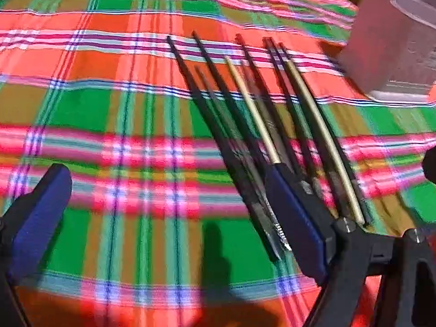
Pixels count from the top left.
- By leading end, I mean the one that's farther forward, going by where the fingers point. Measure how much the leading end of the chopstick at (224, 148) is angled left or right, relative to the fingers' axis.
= 17° left
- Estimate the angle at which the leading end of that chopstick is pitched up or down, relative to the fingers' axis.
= 27° up
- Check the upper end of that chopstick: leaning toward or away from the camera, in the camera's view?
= Away
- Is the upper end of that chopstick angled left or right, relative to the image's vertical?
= Left
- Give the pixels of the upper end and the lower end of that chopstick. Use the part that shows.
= (166, 36) and (277, 260)
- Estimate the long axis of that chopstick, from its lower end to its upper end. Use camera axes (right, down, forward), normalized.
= (-0.38, -0.81, 0.45)
